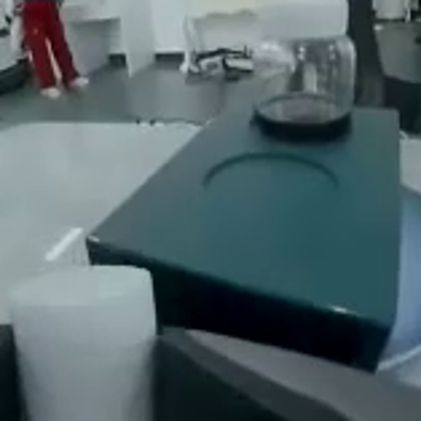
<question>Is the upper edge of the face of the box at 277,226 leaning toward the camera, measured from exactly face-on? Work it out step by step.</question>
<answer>Normal (right, down, forward): (0.00, -0.84, -0.55)
Result: no</answer>
